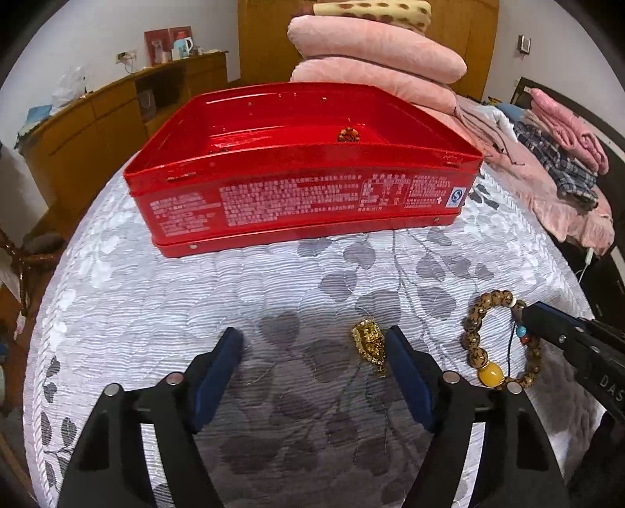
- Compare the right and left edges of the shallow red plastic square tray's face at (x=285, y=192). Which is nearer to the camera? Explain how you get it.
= Normal (right, down, forward): x=0.20, y=0.74, z=-0.64
Result: Left.
